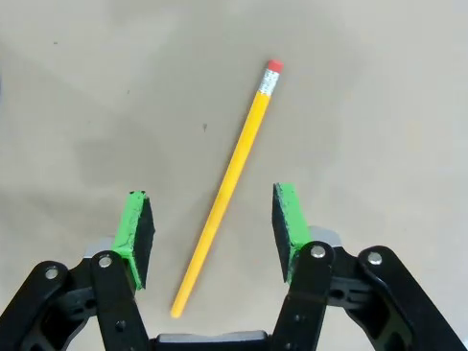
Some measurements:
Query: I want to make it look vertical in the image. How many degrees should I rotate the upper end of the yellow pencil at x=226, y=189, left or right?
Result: turn it left by 22°
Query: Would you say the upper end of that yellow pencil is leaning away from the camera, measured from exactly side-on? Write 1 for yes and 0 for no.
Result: 0
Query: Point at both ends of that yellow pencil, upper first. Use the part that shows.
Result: x=276, y=60 and x=173, y=317
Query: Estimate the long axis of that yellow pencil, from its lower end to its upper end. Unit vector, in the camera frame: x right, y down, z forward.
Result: [0.34, -0.85, -0.41]
